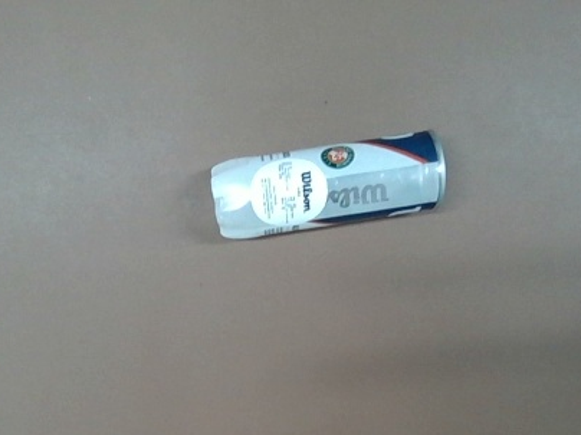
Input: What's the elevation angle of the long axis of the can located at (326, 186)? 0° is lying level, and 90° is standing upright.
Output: 0 deg
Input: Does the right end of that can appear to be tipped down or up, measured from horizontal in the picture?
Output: up
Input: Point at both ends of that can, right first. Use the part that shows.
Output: (445, 165) and (214, 207)
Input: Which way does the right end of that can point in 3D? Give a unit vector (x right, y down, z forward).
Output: (0.98, -0.17, 0.07)
